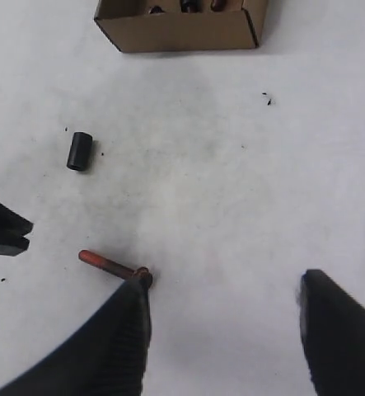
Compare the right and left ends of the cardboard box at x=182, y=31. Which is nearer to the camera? right
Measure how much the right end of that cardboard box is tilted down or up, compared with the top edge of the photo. 0 deg
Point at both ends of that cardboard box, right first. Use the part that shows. x=266, y=30 and x=96, y=31
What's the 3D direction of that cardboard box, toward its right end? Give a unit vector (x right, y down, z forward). [0.91, 0.13, -0.40]
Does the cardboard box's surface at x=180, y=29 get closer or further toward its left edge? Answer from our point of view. further
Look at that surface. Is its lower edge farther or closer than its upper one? farther
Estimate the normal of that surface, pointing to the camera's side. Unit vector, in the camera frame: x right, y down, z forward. [-0.22, 0.94, -0.26]
